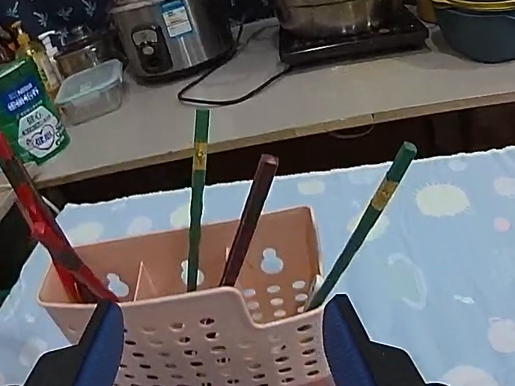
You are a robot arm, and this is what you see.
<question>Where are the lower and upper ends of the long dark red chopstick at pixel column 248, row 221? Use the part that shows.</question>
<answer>column 225, row 287 and column 271, row 155</answer>
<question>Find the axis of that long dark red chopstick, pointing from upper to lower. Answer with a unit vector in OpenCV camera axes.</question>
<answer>[-0.27, 0.79, 0.54]</answer>
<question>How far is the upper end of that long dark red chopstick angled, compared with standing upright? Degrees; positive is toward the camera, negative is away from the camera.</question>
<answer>5</answer>
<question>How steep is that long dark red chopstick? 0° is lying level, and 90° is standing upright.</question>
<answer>62°</answer>
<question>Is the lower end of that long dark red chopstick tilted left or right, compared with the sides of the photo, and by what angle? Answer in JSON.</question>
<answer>{"direction": "left", "degrees": 19}</answer>
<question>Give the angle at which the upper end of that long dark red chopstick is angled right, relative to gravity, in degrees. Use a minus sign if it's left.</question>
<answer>28</answer>
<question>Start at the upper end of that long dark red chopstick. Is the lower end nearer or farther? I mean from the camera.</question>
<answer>farther</answer>
